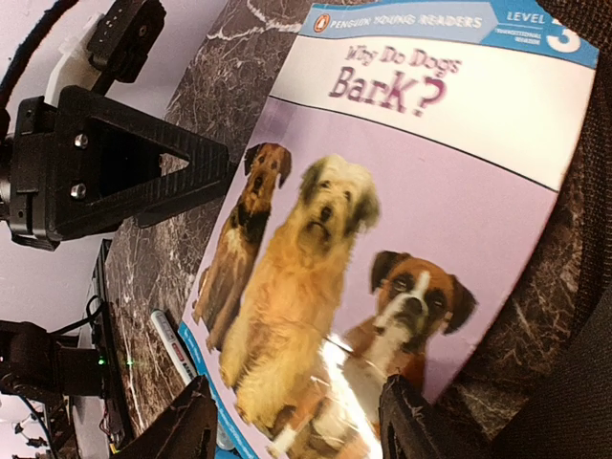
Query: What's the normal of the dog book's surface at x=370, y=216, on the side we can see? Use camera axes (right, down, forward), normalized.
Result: [-0.67, -0.17, -0.72]
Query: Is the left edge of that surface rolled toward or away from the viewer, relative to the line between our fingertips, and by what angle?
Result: Away from the viewer by 43°
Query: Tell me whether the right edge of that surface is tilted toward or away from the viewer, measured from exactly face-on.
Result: Toward the viewer
